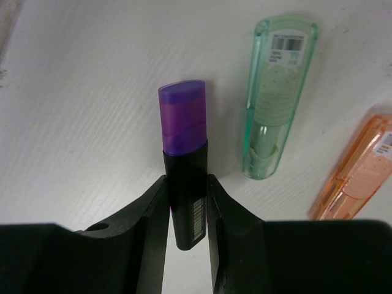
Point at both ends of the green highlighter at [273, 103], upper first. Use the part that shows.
[289, 16] and [258, 180]
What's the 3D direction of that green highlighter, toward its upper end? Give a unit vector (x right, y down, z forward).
x=0.03, y=-0.87, z=-0.50
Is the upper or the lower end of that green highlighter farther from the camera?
lower
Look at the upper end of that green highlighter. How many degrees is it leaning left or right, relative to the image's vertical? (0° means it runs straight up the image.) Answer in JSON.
{"direction": "right", "degrees": 11}
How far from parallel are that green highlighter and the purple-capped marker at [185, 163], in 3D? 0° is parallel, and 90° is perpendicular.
4°
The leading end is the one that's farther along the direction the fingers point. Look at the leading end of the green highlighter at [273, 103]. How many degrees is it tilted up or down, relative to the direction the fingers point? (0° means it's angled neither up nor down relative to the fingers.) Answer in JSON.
{"direction": "up", "degrees": 70}
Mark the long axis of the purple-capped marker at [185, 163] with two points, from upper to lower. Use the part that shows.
[180, 80] and [191, 249]
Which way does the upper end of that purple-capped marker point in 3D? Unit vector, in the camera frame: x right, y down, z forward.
x=-0.03, y=-0.88, z=-0.47
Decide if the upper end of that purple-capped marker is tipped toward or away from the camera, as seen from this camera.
toward
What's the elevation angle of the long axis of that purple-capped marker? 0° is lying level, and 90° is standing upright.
1°
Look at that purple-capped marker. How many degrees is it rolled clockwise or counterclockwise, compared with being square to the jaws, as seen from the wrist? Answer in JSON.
{"direction": "counterclockwise", "degrees": 1}
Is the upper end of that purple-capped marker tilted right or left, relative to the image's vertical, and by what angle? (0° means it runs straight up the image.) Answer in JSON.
{"direction": "left", "degrees": 4}
